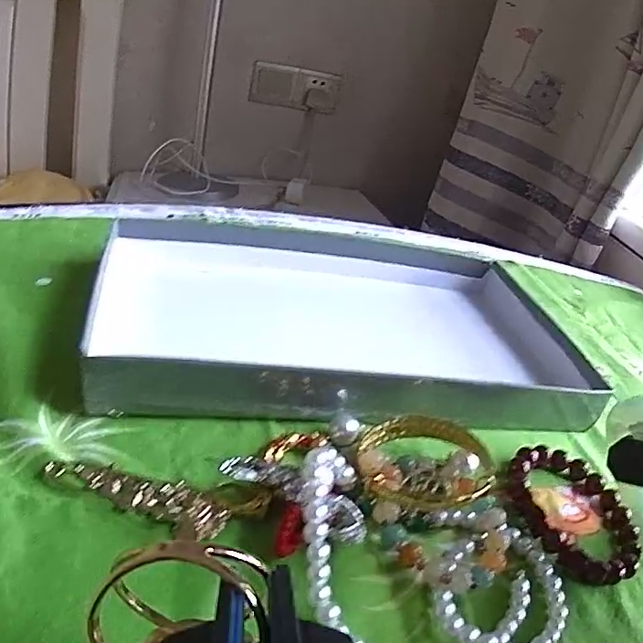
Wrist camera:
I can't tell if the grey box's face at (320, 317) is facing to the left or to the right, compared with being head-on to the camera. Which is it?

right

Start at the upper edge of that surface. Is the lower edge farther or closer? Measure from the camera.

closer

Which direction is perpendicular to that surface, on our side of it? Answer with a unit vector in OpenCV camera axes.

[0.23, -0.84, -0.49]

